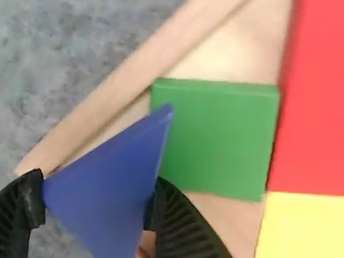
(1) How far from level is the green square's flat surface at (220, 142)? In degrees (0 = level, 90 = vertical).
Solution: 2°
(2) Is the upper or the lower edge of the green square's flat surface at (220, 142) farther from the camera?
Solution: Lower
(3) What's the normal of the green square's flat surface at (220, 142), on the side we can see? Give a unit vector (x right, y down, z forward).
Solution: x=0.03, y=0.36, z=-0.93
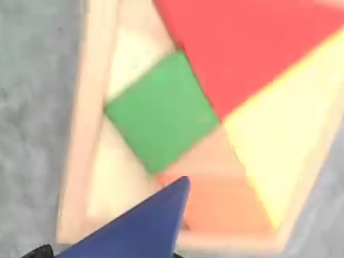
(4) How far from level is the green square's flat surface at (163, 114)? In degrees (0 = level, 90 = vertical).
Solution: 3°
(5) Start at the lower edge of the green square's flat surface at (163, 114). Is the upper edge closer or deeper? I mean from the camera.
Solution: Closer
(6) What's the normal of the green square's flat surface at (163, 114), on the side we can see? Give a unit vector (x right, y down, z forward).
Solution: x=0.35, y=0.21, z=-0.91
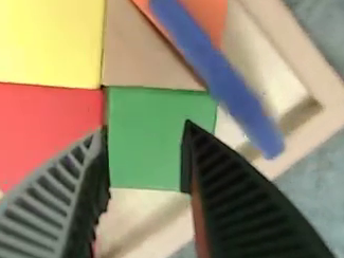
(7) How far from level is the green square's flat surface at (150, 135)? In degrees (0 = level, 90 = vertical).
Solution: 2°
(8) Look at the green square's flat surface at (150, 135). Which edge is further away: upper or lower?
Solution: Lower
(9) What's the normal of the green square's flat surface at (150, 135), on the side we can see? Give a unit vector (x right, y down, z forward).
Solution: x=0.03, y=0.27, z=-0.96
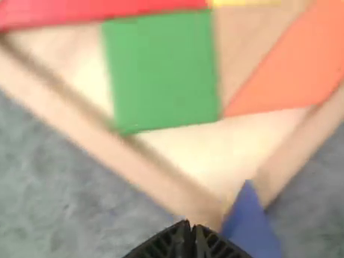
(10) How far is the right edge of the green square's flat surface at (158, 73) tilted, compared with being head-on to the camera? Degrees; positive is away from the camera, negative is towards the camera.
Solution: -5
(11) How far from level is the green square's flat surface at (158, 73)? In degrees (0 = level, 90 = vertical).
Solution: 2°
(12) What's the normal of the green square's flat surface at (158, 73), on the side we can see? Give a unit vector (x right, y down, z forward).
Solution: x=-0.06, y=0.12, z=-0.99
